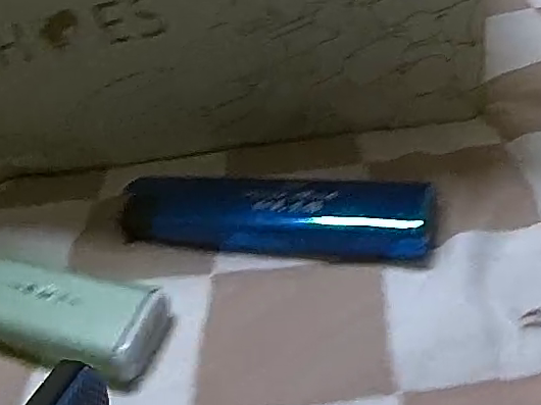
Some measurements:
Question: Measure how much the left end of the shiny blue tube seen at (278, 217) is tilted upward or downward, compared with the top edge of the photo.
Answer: upward by 3 degrees

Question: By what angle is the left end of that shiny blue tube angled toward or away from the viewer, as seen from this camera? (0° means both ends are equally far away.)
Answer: away from the viewer by 22 degrees

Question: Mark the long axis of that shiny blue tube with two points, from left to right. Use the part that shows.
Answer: (121, 207) and (435, 224)

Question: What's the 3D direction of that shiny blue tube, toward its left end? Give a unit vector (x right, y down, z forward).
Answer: [-0.93, -0.04, 0.36]

